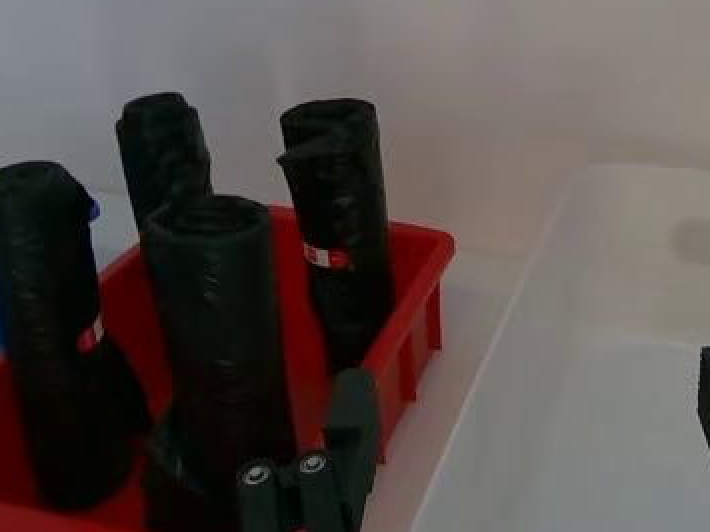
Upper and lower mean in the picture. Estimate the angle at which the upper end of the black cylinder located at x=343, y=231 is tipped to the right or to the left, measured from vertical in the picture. Left by 8 degrees
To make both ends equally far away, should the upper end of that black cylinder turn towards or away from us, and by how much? Turn it away from us by 30 degrees
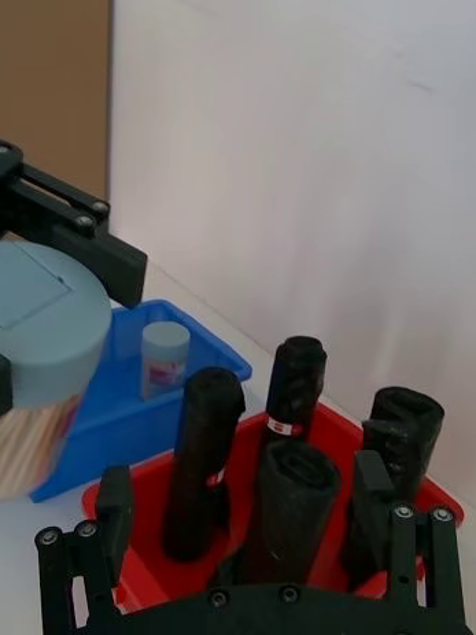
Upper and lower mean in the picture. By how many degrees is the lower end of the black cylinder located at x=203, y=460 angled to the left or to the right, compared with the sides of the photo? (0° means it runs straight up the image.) Left by 8 degrees
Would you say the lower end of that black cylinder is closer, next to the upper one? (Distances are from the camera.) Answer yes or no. No
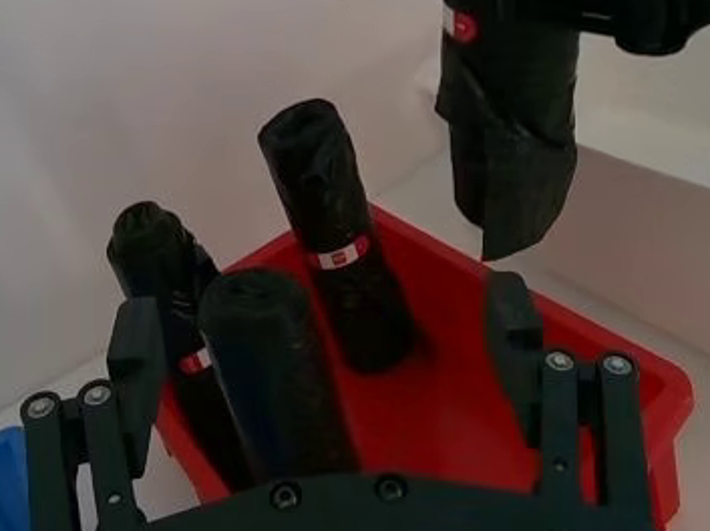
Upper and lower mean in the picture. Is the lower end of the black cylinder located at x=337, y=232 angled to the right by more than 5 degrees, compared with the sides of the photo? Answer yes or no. Yes
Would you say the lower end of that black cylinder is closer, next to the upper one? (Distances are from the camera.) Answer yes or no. No
